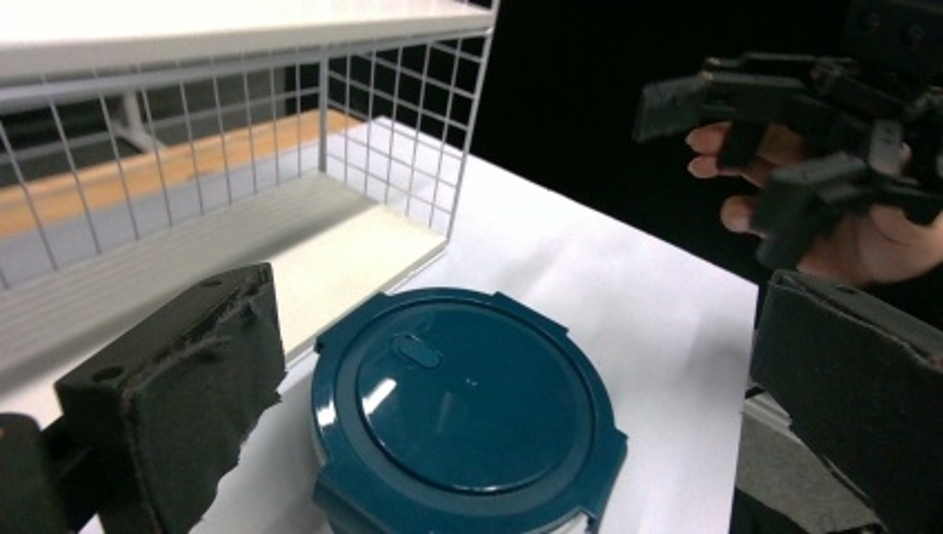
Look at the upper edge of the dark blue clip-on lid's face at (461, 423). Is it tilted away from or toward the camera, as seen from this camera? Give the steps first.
Normal (right, down, forward): x=0.20, y=-0.78, z=-0.59
Result: Away
